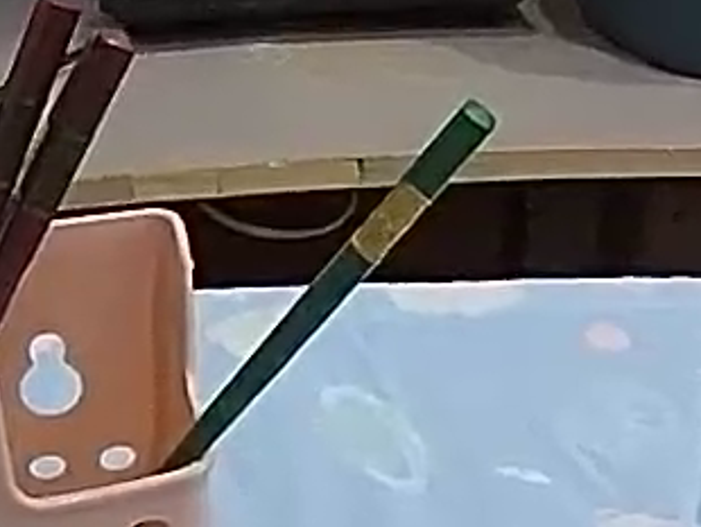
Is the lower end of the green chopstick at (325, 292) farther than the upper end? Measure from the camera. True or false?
true
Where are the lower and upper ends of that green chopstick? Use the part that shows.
(164, 477) and (485, 107)
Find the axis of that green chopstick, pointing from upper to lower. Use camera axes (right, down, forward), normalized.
(-0.55, 0.63, 0.54)
